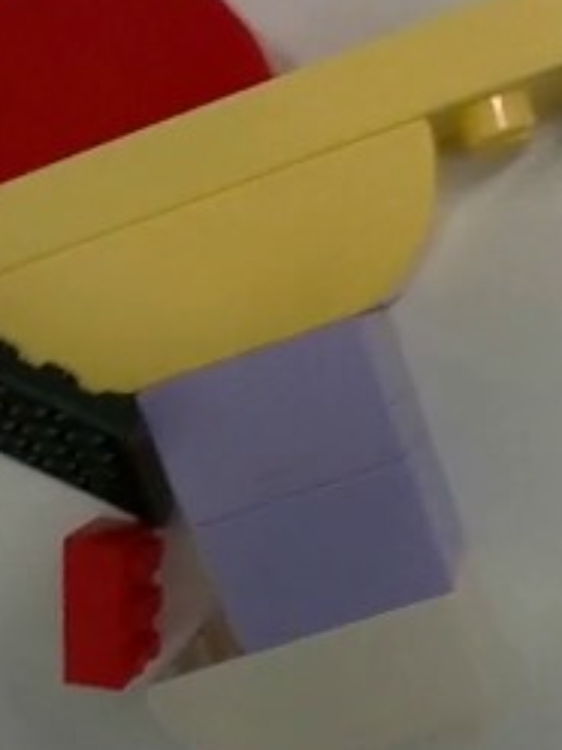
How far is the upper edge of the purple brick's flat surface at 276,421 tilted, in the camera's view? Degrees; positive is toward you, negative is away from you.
7

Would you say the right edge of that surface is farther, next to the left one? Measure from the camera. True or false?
false

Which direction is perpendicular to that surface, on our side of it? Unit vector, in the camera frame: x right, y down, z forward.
(-0.17, 0.09, -0.98)

